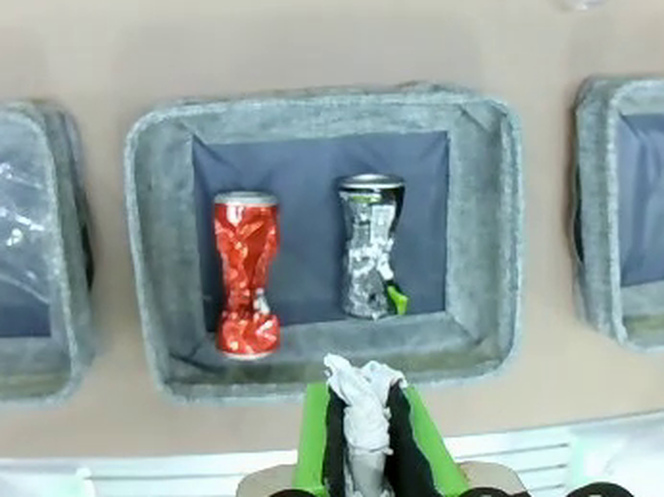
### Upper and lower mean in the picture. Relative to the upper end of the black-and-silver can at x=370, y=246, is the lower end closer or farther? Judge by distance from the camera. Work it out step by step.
Ends: lower x=368, y=319; upper x=372, y=173
Axis, upper to lower (right, down, forward): (-0.01, 0.94, 0.33)
Result: Farther

